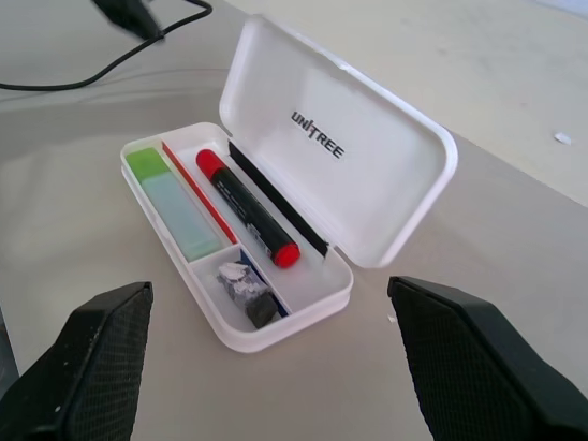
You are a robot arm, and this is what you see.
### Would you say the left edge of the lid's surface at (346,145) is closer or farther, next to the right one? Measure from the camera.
farther

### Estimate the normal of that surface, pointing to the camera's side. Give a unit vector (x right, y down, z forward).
[-0.75, 0.06, -0.66]

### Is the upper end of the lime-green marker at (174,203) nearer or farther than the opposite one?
farther

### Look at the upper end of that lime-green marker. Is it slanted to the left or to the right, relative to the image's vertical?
to the left

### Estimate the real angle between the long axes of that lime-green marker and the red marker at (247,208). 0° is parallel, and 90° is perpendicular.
4°

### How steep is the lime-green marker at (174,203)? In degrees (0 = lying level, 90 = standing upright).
4°

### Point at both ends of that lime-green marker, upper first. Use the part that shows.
(138,148) and (208,256)

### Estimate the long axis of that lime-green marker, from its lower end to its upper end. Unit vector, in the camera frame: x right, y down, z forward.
[-0.56, -0.66, 0.50]

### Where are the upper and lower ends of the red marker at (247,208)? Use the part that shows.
(199,152) and (294,263)

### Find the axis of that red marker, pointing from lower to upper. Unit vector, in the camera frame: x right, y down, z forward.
[-0.56, -0.61, 0.56]

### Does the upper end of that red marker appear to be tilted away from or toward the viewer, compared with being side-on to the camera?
away from the viewer

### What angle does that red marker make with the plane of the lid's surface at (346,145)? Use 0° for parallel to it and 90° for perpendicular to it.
2°

